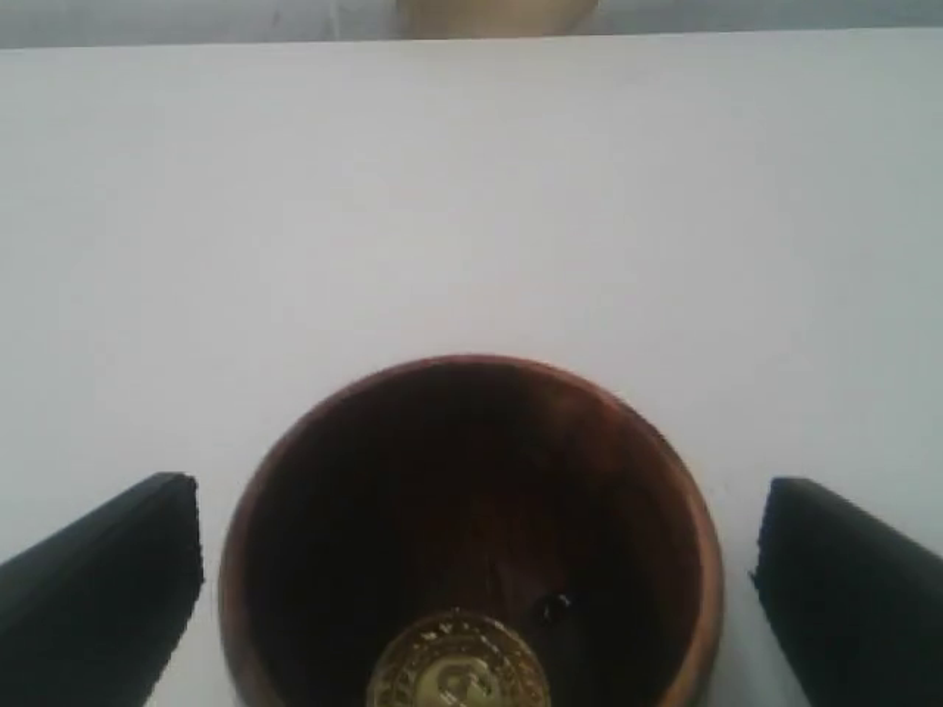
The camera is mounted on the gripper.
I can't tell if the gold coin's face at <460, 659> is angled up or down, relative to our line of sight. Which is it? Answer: up
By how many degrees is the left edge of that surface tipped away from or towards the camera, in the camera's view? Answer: 0 deg
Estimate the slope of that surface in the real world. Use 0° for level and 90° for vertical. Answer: 3 deg
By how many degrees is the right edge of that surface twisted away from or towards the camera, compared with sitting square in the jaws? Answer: 0 deg
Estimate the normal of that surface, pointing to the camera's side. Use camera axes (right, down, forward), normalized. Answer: [0.01, -0.69, -0.72]
